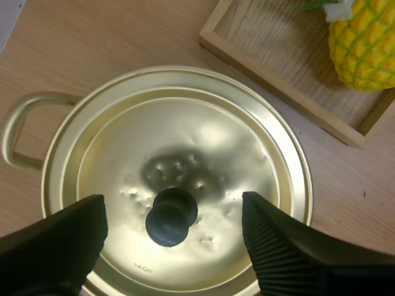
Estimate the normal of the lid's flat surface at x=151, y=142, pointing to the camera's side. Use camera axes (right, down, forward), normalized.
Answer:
x=-0.06, y=0.12, z=-0.99
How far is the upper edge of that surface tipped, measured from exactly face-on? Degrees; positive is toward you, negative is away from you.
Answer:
6
